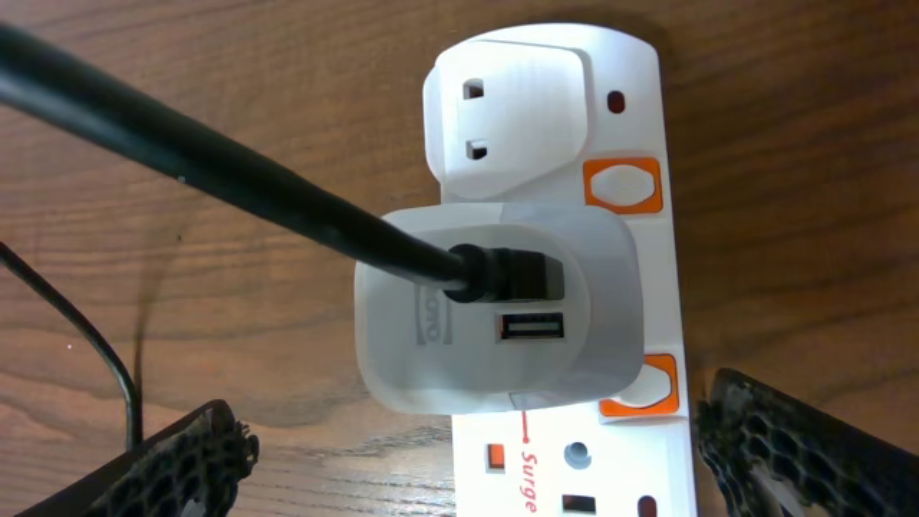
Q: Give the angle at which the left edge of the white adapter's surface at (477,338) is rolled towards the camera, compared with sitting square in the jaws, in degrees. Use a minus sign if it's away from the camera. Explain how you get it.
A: Normal (right, down, forward): [-0.29, -0.07, -0.95]
Line between the fingertips: [1.00, 0.01, 0.00]
Result: -17
